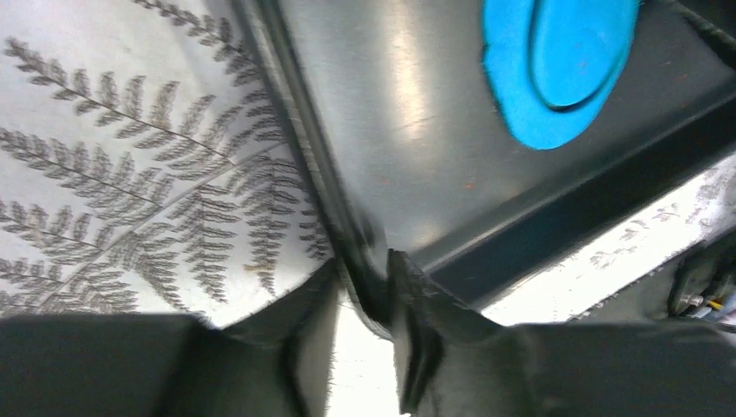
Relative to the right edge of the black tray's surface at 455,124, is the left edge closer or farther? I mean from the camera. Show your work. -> Normal (right, down, forward): [0.42, 0.41, -0.81]
Result: closer
